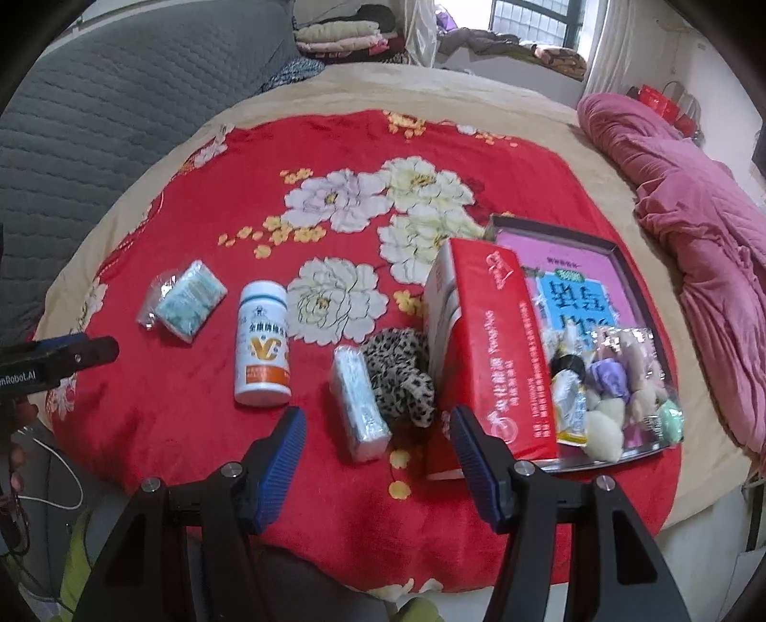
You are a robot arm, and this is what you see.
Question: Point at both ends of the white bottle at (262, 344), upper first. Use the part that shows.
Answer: (266, 280) and (262, 408)

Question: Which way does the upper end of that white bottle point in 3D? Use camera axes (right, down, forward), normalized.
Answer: (-0.18, -0.82, 0.54)

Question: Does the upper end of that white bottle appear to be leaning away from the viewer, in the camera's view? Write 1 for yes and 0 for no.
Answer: 1

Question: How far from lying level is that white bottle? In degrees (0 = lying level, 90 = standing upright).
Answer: 0 degrees

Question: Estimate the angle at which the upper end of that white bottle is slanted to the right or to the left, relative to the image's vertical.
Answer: to the right by 1 degree

